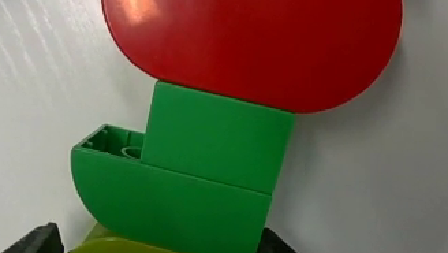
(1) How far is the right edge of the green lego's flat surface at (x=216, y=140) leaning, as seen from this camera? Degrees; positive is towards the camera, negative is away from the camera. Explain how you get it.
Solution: Normal (right, down, forward): (-0.03, 0.16, -0.99)
Result: 2
